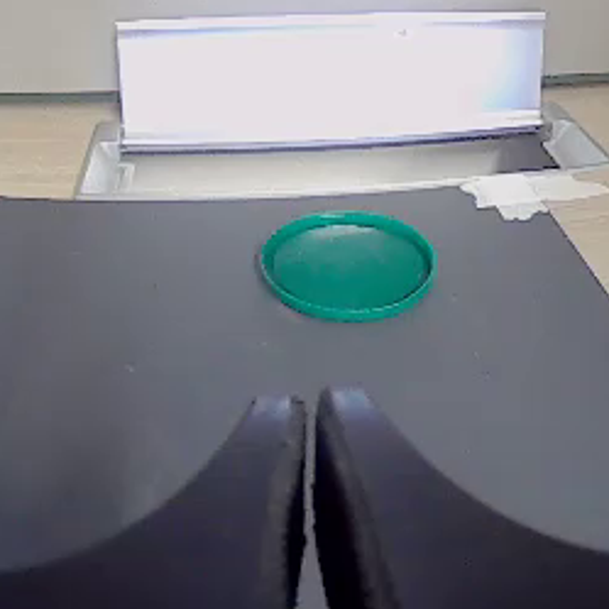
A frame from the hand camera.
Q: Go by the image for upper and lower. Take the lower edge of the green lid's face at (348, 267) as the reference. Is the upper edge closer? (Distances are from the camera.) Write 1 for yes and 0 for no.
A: 0
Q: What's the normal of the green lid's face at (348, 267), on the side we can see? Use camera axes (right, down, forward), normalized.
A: x=-0.01, y=-0.73, z=-0.68
